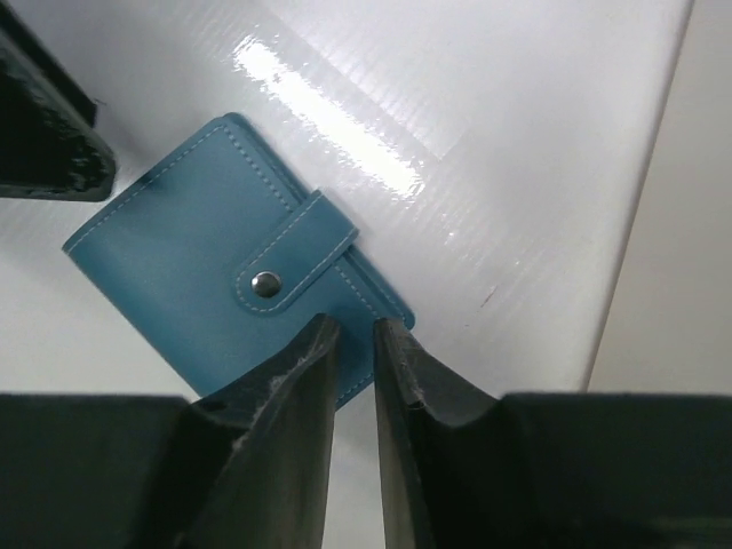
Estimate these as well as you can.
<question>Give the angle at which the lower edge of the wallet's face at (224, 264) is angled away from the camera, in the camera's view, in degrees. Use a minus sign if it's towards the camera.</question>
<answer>7</answer>
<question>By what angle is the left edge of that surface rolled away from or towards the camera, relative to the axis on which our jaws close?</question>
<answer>Towards by 4 deg.</answer>
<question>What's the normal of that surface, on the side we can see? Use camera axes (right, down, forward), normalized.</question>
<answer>[0.07, 0.14, -0.99]</answer>
